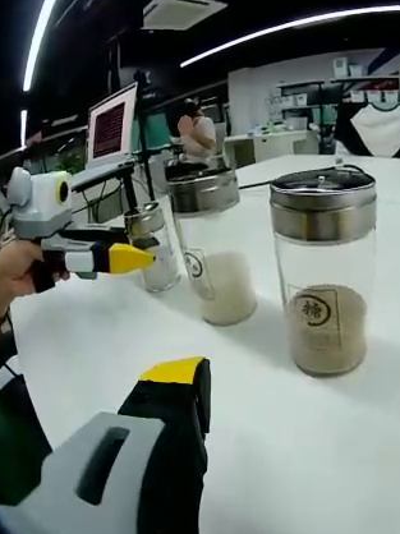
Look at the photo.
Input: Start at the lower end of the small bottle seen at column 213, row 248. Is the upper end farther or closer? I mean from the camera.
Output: closer
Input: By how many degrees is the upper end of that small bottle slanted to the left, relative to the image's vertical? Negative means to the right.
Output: 12
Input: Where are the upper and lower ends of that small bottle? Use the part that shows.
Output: column 200, row 171 and column 232, row 323
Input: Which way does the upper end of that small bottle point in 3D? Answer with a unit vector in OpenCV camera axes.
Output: [-0.22, -0.89, -0.40]
